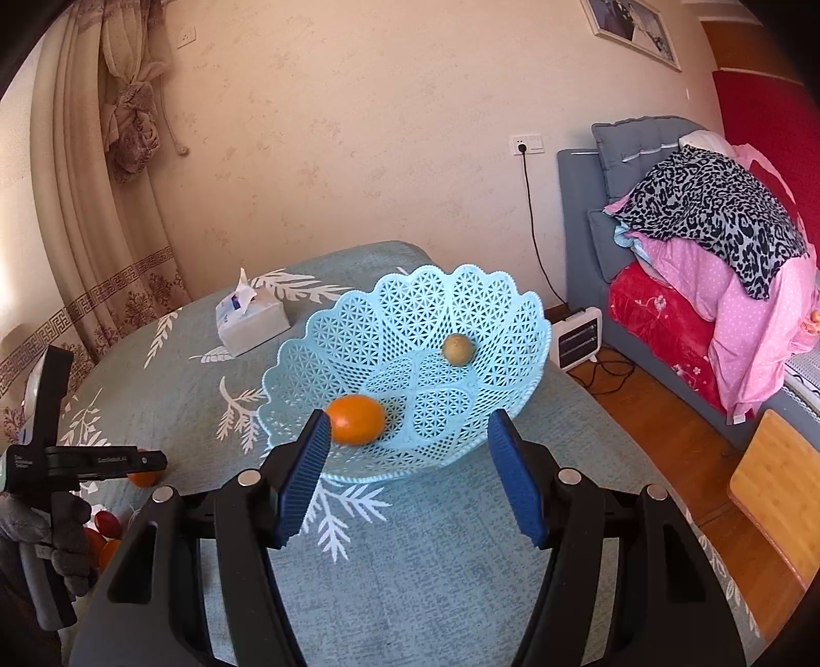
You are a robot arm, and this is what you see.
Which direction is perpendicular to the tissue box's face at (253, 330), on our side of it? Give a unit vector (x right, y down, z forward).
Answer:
[0.55, 0.28, -0.79]
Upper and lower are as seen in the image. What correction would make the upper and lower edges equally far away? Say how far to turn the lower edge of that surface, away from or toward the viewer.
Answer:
Turn it 16° toward the viewer
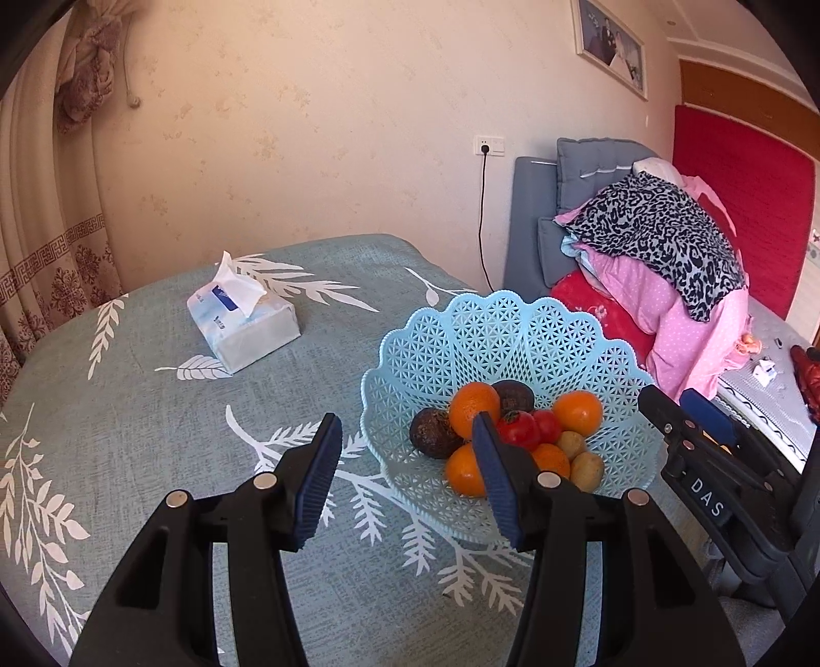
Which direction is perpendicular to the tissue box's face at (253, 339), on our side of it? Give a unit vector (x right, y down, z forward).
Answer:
[0.75, 0.36, -0.56]
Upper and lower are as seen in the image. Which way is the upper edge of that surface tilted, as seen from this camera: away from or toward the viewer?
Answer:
Toward
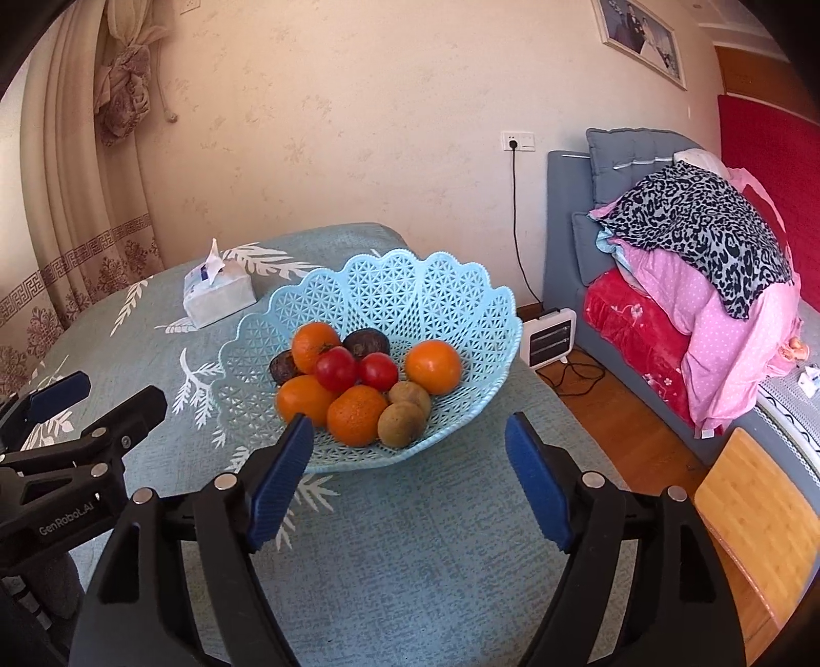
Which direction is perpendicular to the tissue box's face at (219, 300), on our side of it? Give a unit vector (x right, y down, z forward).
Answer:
[0.58, 0.39, -0.72]
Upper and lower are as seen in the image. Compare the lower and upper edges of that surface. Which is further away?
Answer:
Lower
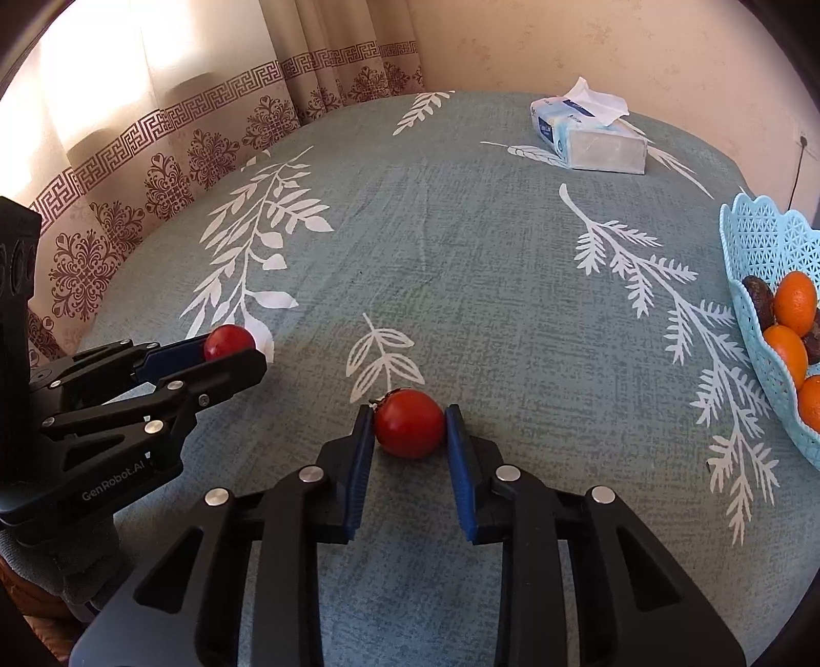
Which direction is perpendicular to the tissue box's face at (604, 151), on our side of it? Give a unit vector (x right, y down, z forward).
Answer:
[-0.08, 0.76, -0.64]
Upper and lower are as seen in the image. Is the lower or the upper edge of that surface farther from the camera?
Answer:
Lower
